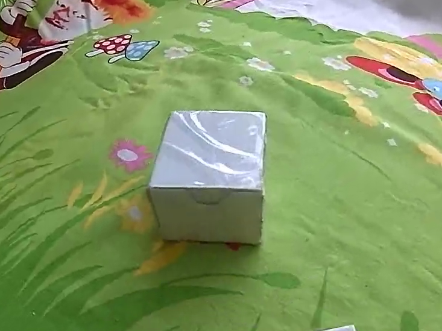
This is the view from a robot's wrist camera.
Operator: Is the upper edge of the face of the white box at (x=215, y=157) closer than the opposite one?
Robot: No
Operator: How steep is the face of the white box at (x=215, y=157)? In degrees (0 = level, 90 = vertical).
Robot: 1°
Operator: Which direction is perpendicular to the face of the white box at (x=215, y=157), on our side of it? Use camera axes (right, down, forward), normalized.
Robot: [-0.06, -0.71, -0.71]
